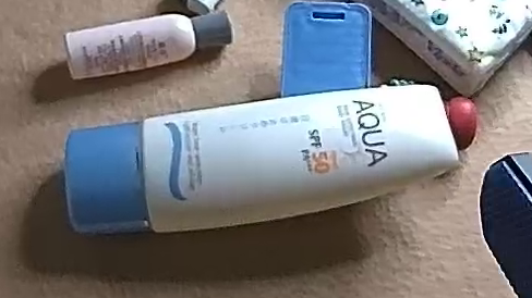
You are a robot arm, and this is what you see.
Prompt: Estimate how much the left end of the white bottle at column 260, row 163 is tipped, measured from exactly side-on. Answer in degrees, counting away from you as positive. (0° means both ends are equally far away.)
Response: -4

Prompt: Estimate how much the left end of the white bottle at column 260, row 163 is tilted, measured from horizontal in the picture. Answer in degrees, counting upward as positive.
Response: -8

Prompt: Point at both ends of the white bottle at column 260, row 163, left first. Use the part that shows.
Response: column 64, row 185 and column 453, row 129

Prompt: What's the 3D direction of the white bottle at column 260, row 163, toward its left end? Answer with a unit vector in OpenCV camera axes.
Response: x=-0.99, y=0.14, z=-0.07

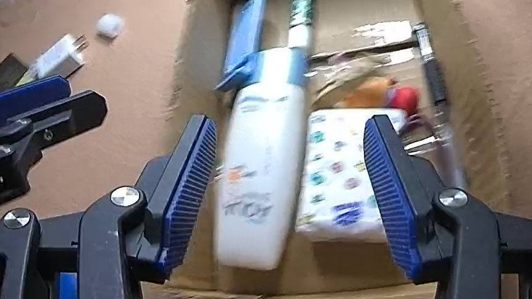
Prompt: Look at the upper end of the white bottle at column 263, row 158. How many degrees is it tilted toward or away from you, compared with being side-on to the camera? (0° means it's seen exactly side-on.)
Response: away from me by 21 degrees

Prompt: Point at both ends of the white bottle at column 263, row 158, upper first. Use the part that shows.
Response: column 279, row 47 and column 248, row 269

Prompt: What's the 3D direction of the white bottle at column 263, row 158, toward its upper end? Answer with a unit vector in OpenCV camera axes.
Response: x=0.13, y=-0.93, z=0.35

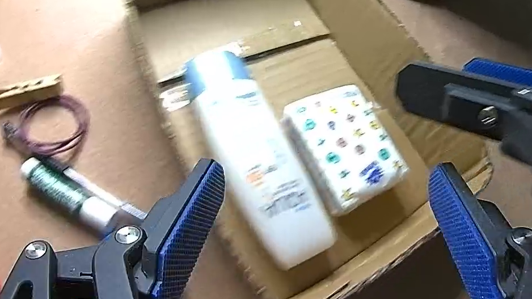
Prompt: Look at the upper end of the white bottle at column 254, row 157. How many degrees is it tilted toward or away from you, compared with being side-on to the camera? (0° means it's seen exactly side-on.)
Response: away from me by 20 degrees

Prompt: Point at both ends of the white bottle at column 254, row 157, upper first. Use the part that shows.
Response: column 206, row 51 and column 309, row 259

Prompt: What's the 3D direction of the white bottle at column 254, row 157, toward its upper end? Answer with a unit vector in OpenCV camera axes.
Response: x=-0.43, y=-0.85, z=0.31

